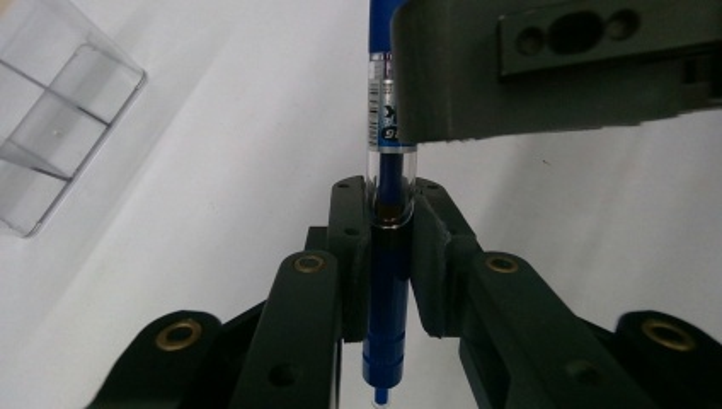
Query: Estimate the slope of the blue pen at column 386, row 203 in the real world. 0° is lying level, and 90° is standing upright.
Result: 27 degrees
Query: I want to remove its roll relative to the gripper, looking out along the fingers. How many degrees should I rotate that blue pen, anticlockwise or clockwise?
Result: Turn it clockwise by 2 degrees
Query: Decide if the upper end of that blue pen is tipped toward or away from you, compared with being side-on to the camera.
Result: Toward
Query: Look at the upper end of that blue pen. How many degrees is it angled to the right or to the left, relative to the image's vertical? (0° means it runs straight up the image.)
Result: Left by 1 degree
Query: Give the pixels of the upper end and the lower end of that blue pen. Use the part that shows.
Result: column 382, row 0 and column 390, row 406
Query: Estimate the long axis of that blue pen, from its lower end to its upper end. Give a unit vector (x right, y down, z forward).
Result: (-0.04, -0.96, -0.26)
